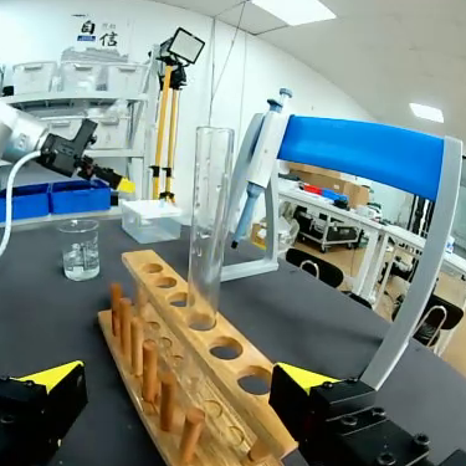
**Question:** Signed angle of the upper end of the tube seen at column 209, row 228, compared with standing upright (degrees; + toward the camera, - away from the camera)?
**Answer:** 2

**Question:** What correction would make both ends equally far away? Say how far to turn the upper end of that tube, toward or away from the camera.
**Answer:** Turn it away from the camera by 22°.

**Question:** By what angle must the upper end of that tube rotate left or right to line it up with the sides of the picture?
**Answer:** Turn it left by 5°.

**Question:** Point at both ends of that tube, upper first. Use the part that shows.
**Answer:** column 216, row 127 and column 199, row 329

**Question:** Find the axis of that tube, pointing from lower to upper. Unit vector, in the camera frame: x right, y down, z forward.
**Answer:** x=0.12, y=-0.94, z=-0.32

